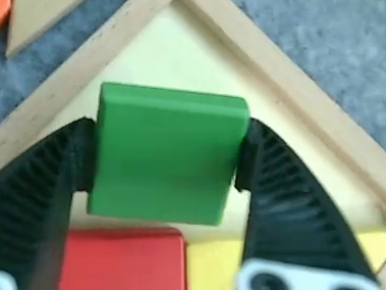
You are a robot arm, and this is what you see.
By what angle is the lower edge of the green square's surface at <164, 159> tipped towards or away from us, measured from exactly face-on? 34° away.
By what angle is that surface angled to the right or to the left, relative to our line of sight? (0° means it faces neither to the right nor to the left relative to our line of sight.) 7° right.
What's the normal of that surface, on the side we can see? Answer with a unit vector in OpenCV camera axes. [0.16, 0.54, -0.83]
